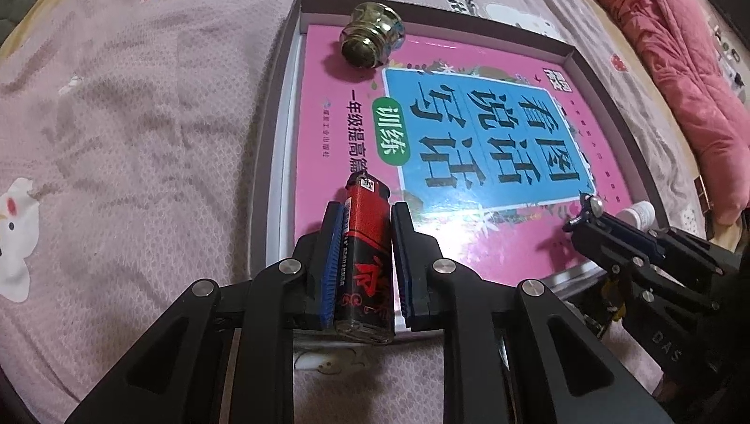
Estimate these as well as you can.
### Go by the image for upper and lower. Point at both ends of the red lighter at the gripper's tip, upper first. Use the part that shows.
[367, 170] and [363, 343]

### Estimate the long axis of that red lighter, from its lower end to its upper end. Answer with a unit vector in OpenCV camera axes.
[0.00, -0.82, 0.58]

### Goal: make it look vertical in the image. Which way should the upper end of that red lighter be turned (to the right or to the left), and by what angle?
Turn it left by 1 deg.

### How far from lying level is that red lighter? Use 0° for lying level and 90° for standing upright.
16 deg.

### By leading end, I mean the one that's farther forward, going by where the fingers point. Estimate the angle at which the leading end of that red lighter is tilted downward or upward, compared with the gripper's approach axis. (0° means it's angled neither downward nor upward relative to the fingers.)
Up by 24 deg.

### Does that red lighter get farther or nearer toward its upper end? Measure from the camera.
Farther.

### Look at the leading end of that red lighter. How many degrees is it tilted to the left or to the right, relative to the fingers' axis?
Right by 1 deg.

